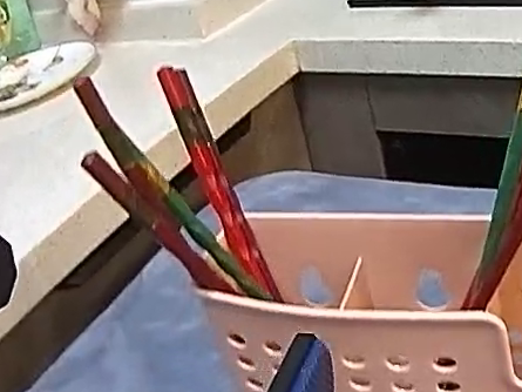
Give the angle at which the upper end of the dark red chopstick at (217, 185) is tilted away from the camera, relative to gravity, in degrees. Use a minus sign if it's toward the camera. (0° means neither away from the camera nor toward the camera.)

27

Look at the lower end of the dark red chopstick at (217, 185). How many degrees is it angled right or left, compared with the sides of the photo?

Right by 24 deg

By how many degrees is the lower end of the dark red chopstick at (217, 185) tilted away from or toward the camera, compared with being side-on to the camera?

Away by 1 deg

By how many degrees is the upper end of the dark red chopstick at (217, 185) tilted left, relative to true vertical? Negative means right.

7

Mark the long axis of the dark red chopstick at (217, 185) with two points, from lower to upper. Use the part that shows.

(272, 304) and (168, 64)

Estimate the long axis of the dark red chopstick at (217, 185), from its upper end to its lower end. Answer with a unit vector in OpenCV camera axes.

x=0.41, y=0.91, z=0.05

